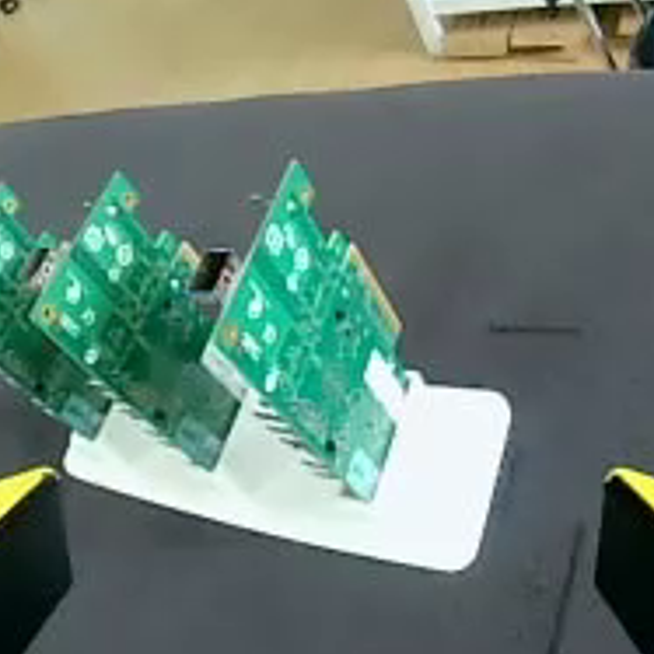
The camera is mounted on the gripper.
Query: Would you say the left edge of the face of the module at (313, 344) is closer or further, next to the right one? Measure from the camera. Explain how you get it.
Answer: Normal (right, down, forward): x=0.87, y=0.06, z=-0.50
Result: closer
